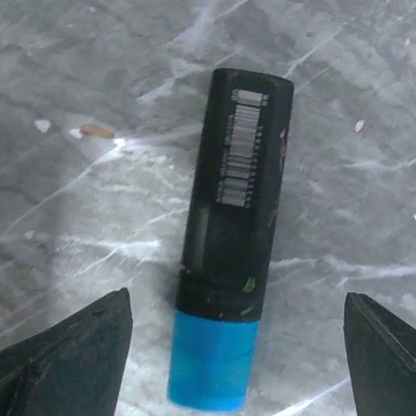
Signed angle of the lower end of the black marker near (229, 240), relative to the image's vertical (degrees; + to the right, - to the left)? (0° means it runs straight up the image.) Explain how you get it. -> Ends: lower (208, 411); upper (250, 71)
Result: -7
